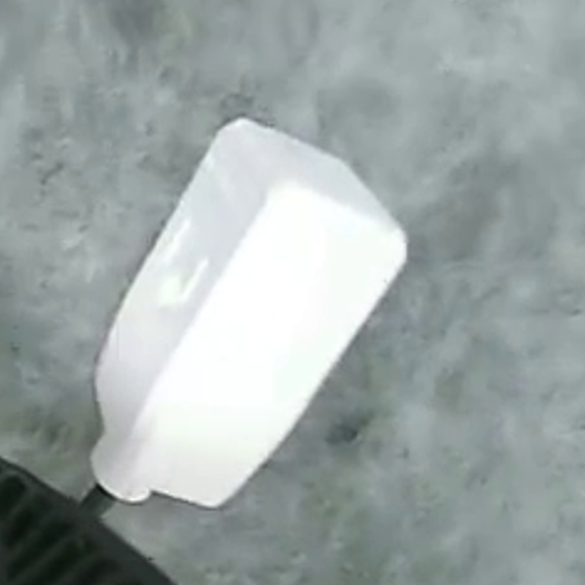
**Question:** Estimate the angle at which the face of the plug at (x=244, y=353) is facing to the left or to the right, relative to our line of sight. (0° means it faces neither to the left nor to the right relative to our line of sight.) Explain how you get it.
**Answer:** Normal (right, down, forward): x=0.28, y=0.51, z=-0.81
Result: 17 deg right

